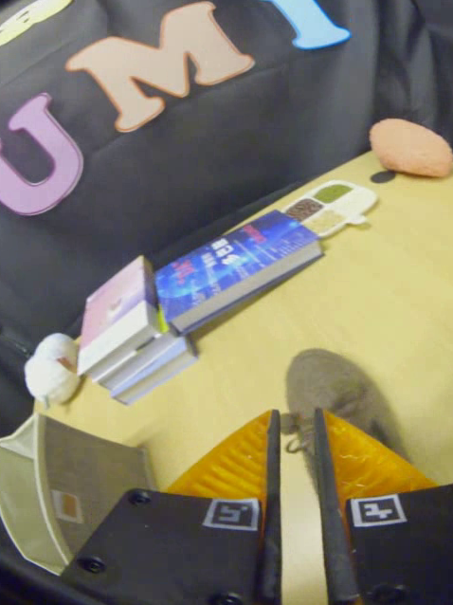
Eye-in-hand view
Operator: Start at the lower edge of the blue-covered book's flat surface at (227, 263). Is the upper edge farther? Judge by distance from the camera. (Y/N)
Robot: Y
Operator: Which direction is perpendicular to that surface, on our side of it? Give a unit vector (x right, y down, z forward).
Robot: (-0.41, -0.69, -0.60)
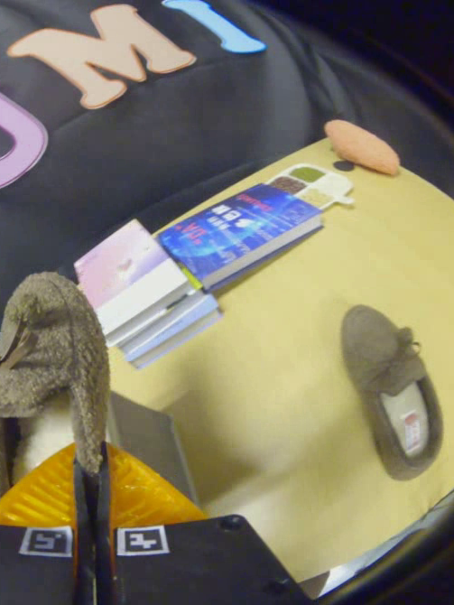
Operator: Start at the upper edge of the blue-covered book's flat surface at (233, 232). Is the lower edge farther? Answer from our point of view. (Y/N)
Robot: N
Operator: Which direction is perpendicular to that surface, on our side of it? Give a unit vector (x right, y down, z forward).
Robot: (-0.17, -0.63, -0.75)
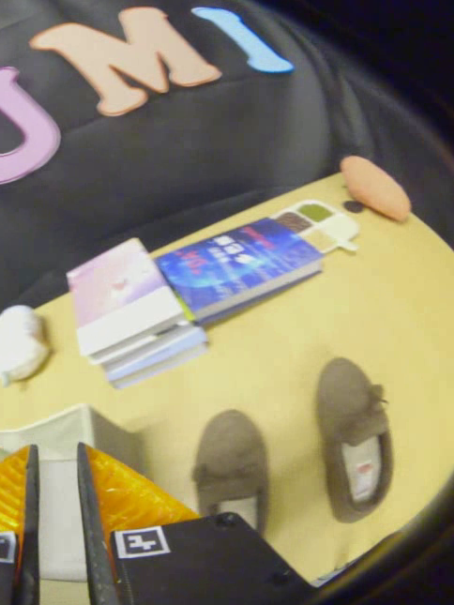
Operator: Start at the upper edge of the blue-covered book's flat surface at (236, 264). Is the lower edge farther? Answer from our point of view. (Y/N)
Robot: N
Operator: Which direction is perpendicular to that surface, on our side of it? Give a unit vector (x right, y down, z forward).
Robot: (-0.06, -0.71, -0.70)
